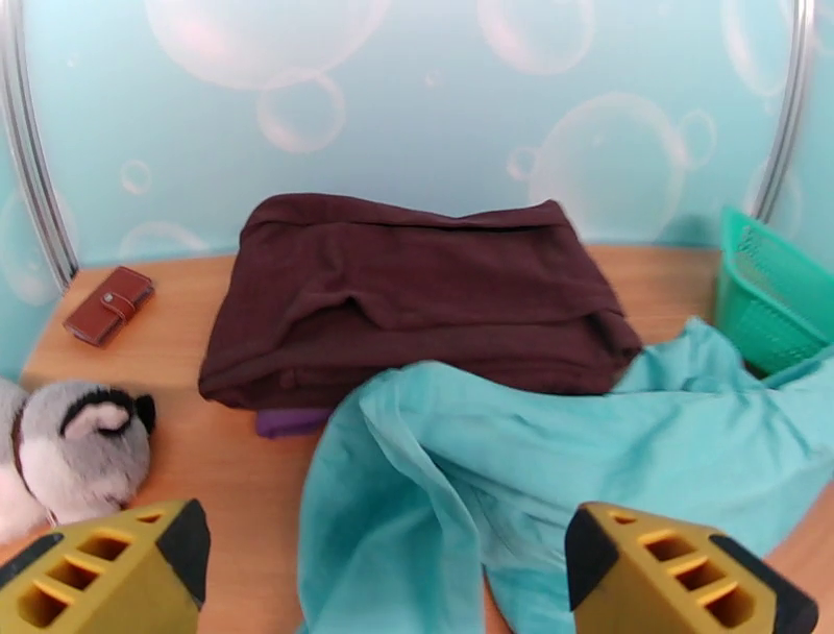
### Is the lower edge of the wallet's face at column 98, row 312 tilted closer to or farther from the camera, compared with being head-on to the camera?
Closer.

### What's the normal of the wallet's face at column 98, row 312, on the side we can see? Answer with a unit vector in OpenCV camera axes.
x=0.09, y=-0.71, z=-0.70

